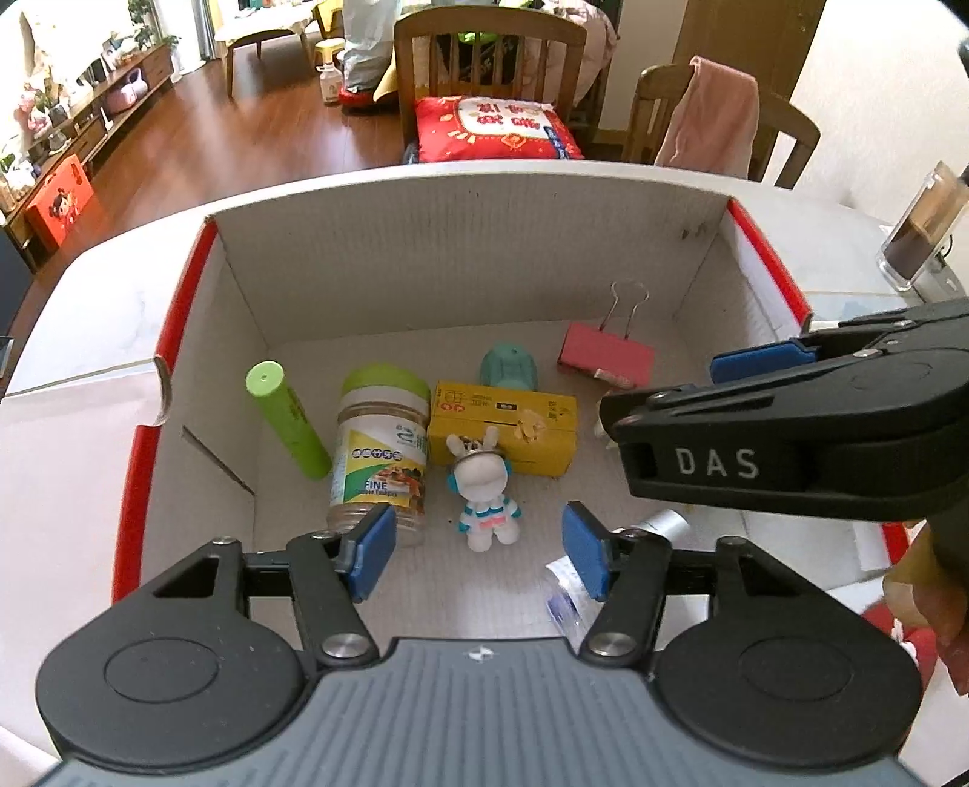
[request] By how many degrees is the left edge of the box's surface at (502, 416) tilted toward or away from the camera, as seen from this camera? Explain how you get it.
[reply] Normal (right, down, forward): [0.07, -0.51, -0.86]
Result: toward by 7 degrees
